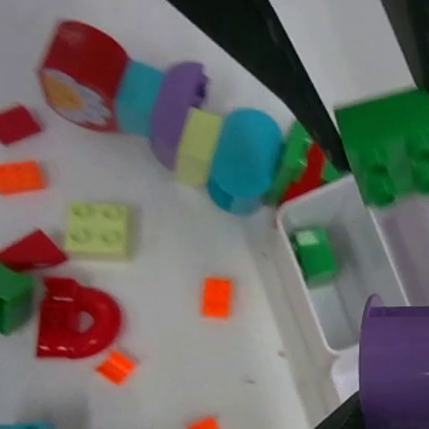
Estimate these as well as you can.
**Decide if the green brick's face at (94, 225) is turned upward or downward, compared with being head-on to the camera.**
upward

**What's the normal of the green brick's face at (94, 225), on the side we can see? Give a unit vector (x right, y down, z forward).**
x=0.00, y=-0.34, z=-0.94

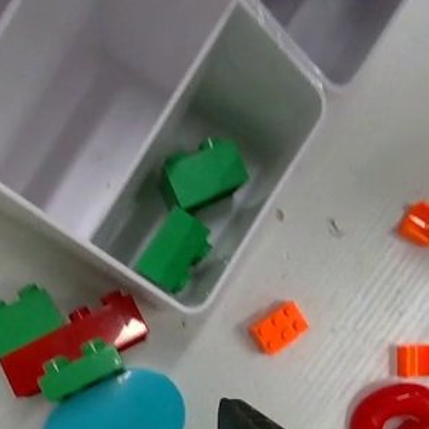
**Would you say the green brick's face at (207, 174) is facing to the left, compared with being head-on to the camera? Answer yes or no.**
no

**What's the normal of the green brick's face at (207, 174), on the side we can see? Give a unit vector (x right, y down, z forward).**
x=0.18, y=-0.19, z=-0.96

